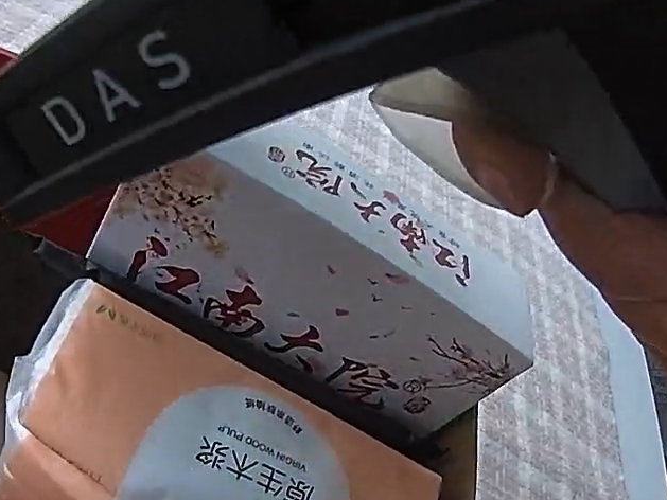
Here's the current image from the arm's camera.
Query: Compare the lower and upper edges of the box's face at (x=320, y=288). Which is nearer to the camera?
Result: Upper.
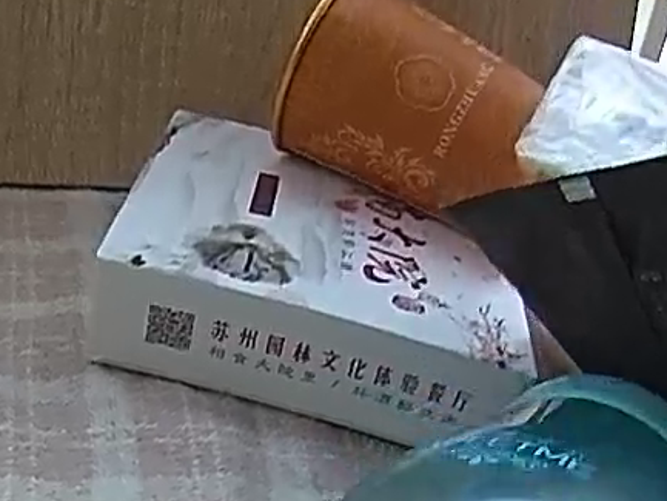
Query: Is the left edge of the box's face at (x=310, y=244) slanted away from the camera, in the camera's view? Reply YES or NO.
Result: NO
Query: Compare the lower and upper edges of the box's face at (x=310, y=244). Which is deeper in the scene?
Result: Upper.
